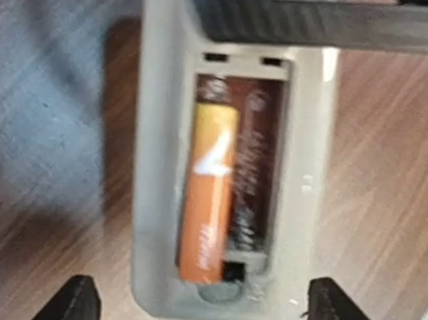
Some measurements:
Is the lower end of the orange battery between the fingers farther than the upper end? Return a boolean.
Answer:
true
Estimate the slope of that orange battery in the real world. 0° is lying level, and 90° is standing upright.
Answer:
13°
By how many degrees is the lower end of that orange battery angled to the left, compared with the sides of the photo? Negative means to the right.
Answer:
5
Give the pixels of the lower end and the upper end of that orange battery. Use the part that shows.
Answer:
[200, 284] and [218, 79]
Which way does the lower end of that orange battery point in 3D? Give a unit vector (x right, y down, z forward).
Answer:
[-0.08, 0.98, 0.17]
